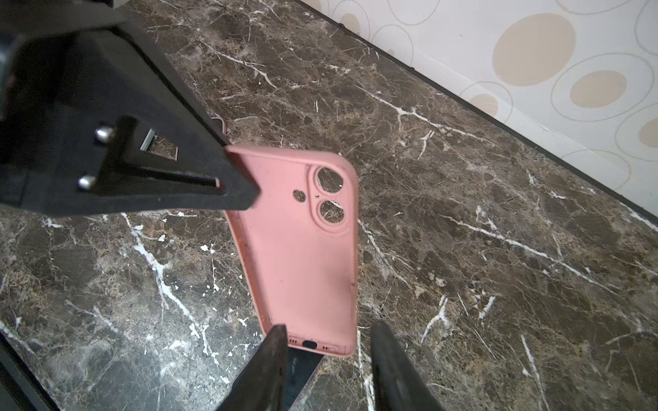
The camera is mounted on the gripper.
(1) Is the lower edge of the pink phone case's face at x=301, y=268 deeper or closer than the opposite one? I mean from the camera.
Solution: Deeper
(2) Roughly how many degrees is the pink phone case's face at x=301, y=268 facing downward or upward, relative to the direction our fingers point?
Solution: Downward by 2°
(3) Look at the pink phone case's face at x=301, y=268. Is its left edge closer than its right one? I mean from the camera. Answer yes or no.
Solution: No
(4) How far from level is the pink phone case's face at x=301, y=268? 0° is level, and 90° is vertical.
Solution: 52°
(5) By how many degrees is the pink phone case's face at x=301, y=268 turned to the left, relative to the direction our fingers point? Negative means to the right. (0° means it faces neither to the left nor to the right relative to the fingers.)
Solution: 14
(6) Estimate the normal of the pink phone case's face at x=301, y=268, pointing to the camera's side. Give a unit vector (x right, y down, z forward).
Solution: (-0.23, 0.48, -0.85)
